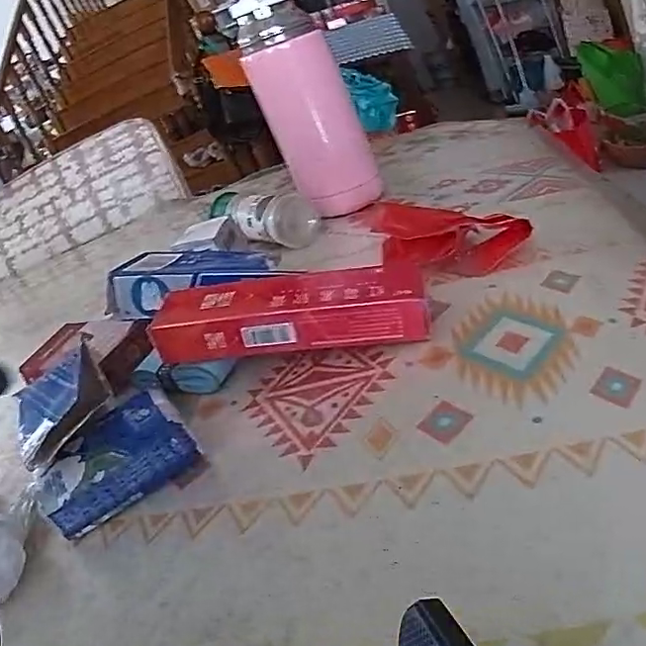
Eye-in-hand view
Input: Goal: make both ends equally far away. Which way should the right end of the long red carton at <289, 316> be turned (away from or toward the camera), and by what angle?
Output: Turn it 10 degrees away from the camera
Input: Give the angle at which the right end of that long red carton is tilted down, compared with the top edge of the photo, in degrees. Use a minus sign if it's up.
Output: -7
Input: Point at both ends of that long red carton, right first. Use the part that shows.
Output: <428, 301> and <150, 335>
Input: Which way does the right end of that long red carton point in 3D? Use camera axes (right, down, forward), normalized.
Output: (0.99, -0.12, -0.12)
